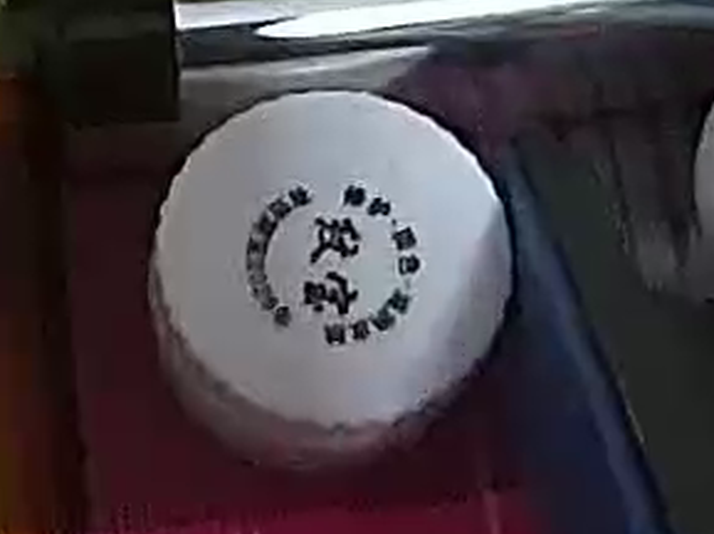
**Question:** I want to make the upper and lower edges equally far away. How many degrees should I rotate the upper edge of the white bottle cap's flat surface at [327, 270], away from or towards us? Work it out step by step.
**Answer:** Normal (right, down, forward): x=0.08, y=-0.23, z=-0.97
Result: Turn it 13 deg towards us.

